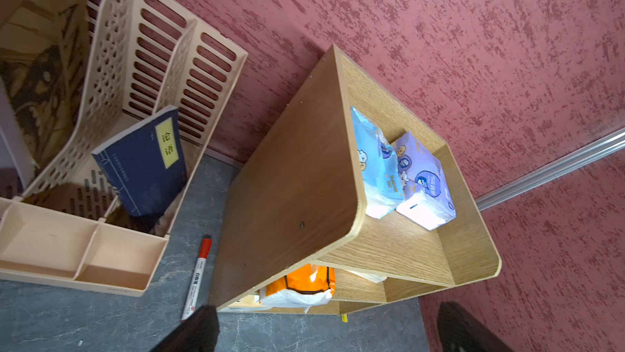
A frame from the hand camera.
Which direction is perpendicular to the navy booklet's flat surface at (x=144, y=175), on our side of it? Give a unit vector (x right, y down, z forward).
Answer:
x=0.94, y=0.33, z=-0.04
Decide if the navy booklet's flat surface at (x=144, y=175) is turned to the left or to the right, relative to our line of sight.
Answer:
Right
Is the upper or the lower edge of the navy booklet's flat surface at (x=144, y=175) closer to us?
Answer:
Upper
